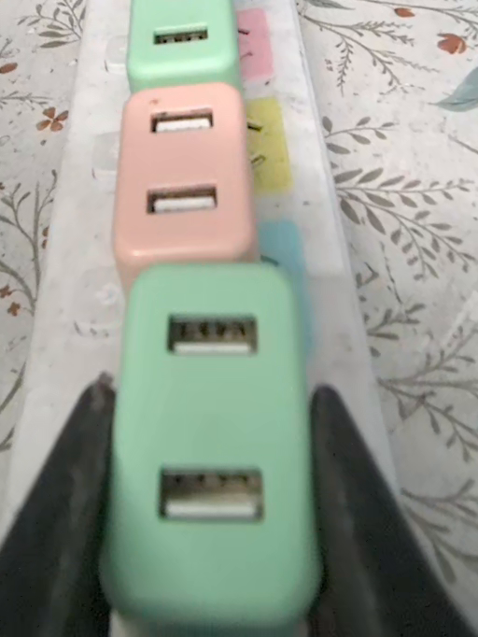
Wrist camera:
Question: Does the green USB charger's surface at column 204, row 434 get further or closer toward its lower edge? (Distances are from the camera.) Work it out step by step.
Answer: Normal (right, down, forward): (-0.02, -0.39, -0.92)
Result: Closer.

